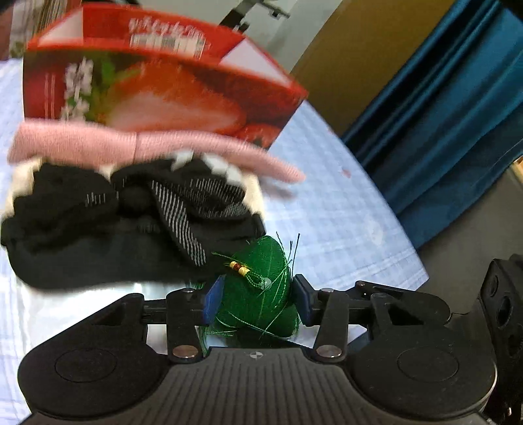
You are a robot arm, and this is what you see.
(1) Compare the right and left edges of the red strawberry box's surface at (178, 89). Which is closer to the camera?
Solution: left
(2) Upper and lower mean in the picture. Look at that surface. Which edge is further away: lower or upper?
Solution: lower
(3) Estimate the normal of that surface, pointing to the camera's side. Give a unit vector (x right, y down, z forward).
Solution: [0.37, 0.80, -0.48]
